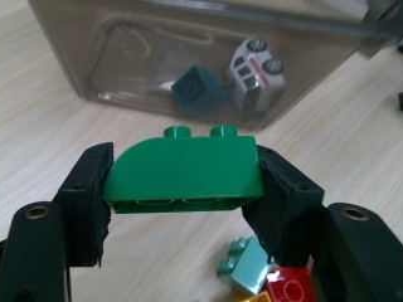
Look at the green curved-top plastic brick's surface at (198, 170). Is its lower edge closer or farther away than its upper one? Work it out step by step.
Normal (right, down, forward): x=0.16, y=-0.36, z=-0.92
Result: closer
